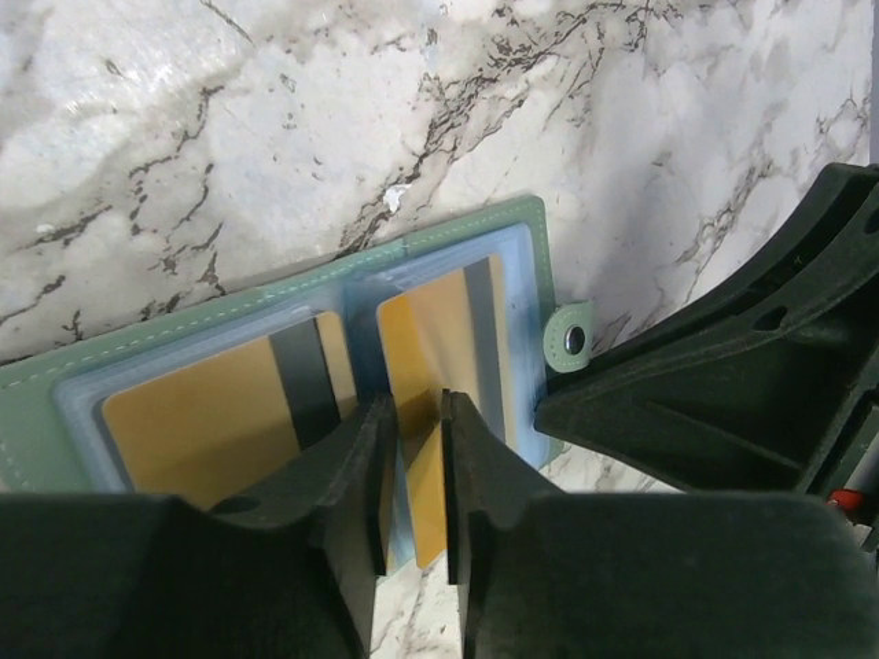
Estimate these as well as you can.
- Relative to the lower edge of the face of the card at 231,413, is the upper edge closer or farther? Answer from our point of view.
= closer
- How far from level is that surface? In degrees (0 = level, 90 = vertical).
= 3°
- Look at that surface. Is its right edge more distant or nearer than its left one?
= more distant
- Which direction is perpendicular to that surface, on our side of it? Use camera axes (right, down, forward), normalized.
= [0.65, 0.17, -0.74]
